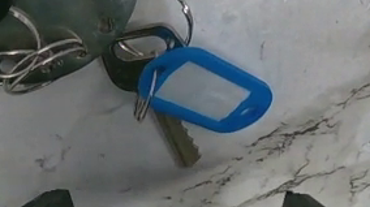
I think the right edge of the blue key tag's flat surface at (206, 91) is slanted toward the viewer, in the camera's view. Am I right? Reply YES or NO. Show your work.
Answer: Normal (right, down, forward): [0.24, 0.44, -0.87]
Result: NO
